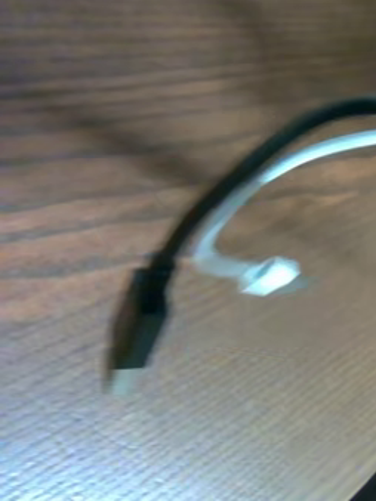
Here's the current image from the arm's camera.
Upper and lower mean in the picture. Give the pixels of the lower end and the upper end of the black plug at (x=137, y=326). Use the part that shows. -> (x=116, y=394) and (x=156, y=263)
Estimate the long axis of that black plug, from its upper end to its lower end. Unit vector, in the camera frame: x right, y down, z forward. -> (-0.23, 0.96, -0.13)
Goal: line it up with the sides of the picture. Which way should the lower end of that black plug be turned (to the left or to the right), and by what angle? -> Turn it 17 deg to the right.
